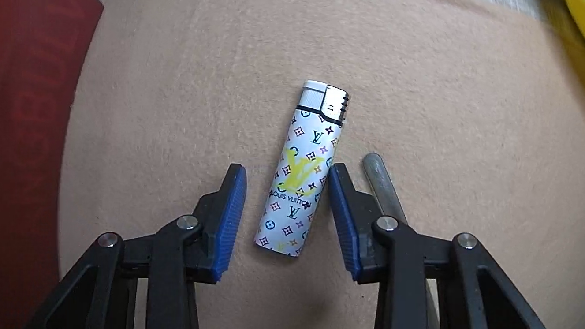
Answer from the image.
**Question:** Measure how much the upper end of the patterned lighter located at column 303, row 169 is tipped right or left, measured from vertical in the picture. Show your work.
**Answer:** Ends: upper column 329, row 84; lower column 275, row 252
Result: 18° right.

